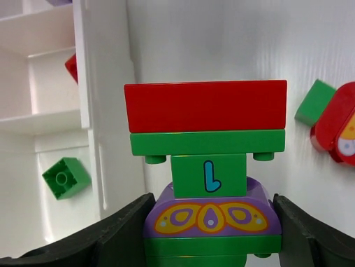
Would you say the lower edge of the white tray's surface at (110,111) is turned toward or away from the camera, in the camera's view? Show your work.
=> Normal (right, down, forward): (0.96, -0.13, -0.23)
Result: toward the camera
